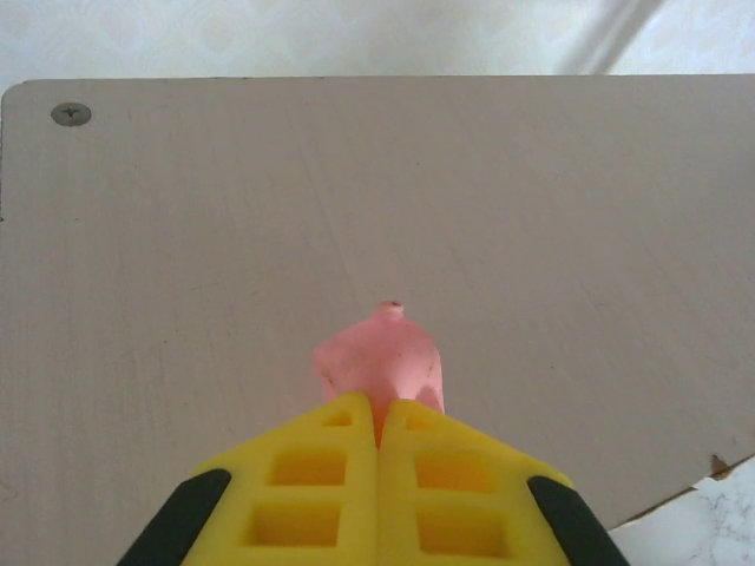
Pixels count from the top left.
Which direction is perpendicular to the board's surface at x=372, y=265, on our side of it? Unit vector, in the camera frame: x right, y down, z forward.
x=0.24, y=-0.52, z=-0.82

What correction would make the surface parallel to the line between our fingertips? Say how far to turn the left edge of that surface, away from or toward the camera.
Turn it 14° away from the camera

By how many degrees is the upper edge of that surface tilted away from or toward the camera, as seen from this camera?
34° away from the camera

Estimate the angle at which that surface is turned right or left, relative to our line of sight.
16° right

